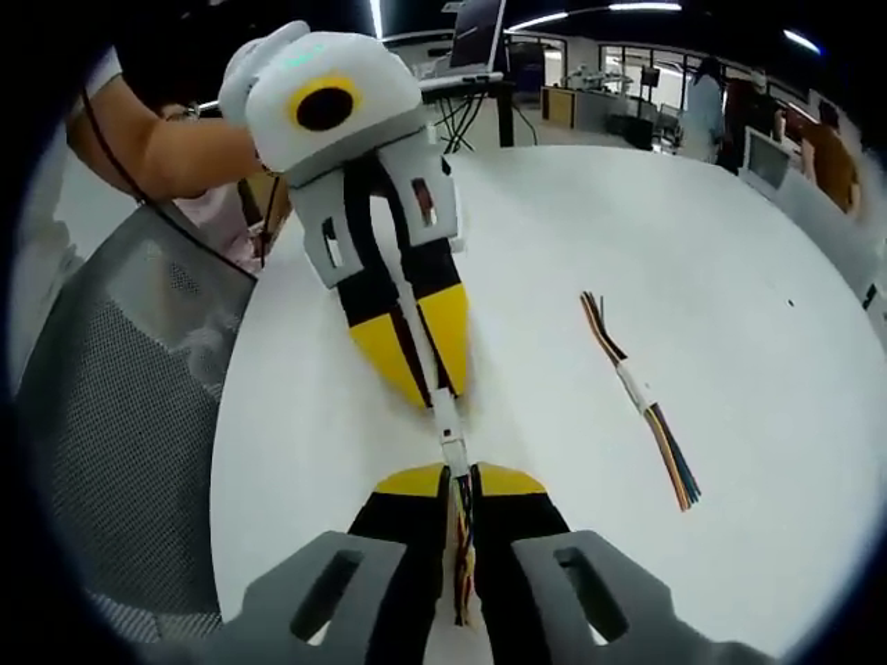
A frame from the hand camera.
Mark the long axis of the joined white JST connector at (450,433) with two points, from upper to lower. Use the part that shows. (440,389) and (460,477)
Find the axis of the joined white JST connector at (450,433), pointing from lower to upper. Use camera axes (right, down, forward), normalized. (-0.21, -0.89, 0.41)
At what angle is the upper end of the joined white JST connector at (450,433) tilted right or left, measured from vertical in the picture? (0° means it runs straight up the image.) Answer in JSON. {"direction": "left", "degrees": 13}
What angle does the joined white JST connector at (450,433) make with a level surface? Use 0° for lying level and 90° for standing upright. 17 degrees
